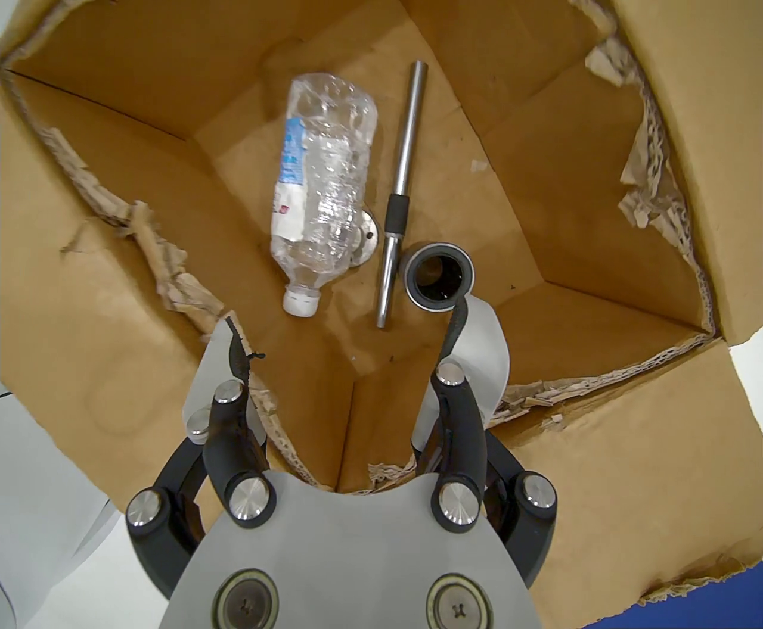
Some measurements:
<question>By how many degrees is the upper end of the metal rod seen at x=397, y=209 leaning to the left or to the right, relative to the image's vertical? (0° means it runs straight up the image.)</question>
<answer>Right by 8°.</answer>
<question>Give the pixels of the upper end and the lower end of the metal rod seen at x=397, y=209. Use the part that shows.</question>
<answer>x=418, y=60 and x=379, y=327</answer>
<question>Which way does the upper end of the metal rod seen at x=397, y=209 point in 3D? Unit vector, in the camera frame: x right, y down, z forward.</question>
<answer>x=0.15, y=-0.94, z=-0.29</answer>
